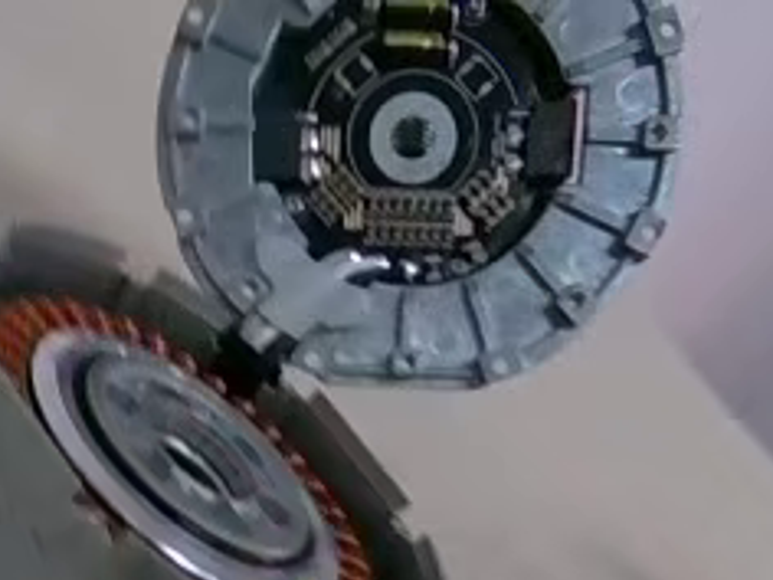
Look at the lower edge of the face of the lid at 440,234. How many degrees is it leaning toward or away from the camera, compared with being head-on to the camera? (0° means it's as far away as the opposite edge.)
0°
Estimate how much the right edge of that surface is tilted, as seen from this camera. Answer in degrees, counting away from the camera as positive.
-2
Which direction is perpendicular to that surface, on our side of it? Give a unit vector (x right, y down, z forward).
[-0.07, 0.03, -1.00]
